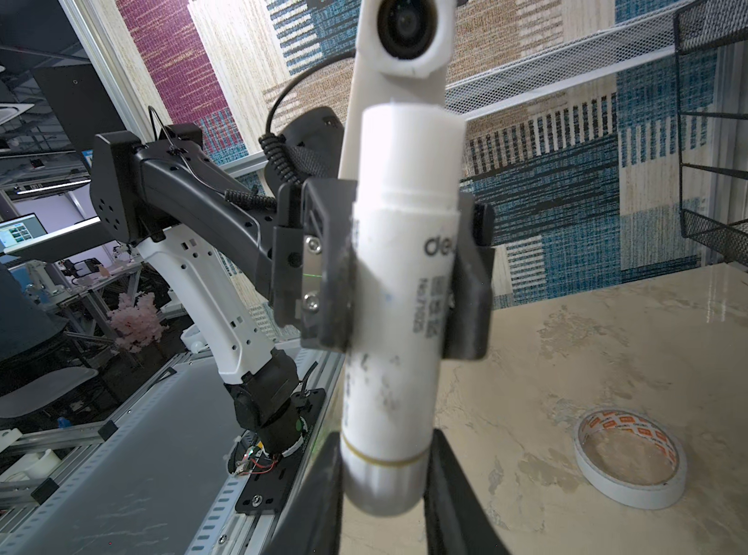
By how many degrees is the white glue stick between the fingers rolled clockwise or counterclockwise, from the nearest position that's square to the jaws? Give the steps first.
Ends: upper (x=418, y=103); lower (x=381, y=515)
Axis, lower to upper (right, down, forward): (0.08, -0.98, -0.18)
Fingers: (0.02, -0.46, 0.89)
Result: 5 degrees clockwise
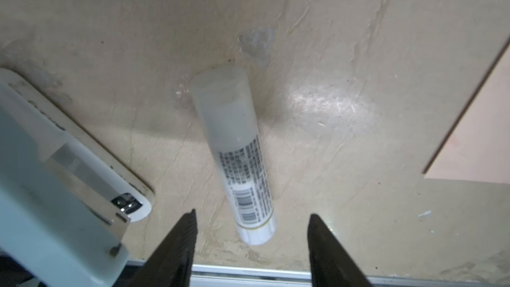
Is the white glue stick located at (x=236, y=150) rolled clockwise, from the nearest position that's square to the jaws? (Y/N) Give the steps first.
Ends: upper (x=213, y=68); lower (x=262, y=243)
Axis, lower to upper (right, down, forward): (-0.20, -0.79, -0.58)
Fingers: (-0.03, -0.59, 0.81)
Result: N
